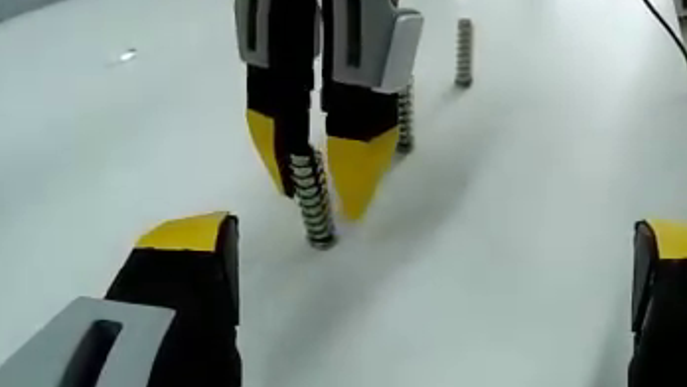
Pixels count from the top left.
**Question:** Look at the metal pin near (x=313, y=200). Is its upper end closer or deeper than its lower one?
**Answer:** closer

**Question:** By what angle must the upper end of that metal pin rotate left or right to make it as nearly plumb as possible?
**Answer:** 0°

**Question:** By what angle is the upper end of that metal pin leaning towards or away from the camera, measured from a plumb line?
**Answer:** away by 3°

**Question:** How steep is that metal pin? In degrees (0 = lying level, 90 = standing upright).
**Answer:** 87°

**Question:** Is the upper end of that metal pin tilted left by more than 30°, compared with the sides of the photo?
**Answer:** no

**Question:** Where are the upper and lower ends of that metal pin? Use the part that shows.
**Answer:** (x=303, y=153) and (x=325, y=248)

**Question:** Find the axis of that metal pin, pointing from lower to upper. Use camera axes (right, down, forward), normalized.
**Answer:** x=-0.12, y=-0.78, z=-0.61

